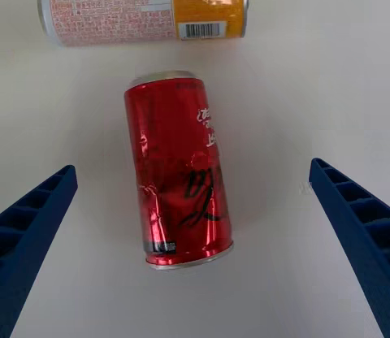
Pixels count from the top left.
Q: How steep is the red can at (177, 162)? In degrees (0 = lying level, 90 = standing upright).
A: 0 degrees
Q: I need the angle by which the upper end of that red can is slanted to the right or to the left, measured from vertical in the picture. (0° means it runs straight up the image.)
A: 8 degrees left
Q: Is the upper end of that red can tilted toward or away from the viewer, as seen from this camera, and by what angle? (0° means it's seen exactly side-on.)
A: 0 degrees
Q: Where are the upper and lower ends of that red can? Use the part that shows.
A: (164, 72) and (191, 265)
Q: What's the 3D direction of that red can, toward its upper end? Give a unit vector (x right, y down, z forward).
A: (-0.16, -0.99, -0.02)
